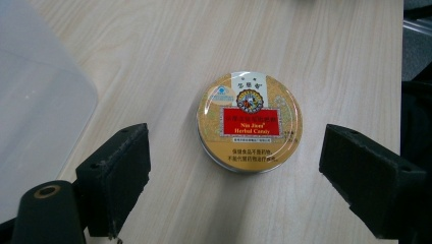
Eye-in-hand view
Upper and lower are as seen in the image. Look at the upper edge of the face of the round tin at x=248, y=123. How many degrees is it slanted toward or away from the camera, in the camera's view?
20° away

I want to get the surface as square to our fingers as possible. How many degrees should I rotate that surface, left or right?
Turn it 5° left

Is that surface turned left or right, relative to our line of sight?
Right

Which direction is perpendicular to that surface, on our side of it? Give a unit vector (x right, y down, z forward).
[0.07, -0.34, -0.94]

